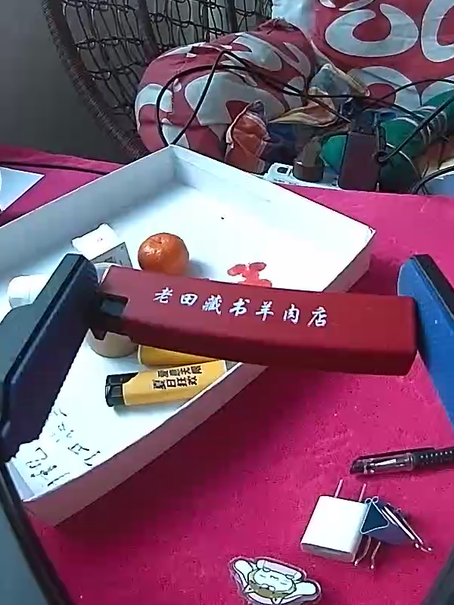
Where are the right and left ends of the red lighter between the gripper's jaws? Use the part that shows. (x=420, y=341) and (x=96, y=297)
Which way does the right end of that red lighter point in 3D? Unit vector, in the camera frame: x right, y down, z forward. [0.95, 0.14, -0.27]
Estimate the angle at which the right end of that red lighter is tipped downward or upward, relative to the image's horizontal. 8 degrees down
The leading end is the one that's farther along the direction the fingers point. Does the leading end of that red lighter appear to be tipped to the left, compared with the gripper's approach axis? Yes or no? yes
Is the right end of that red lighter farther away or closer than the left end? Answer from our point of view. closer
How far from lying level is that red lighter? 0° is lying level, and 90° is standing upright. 1 degree
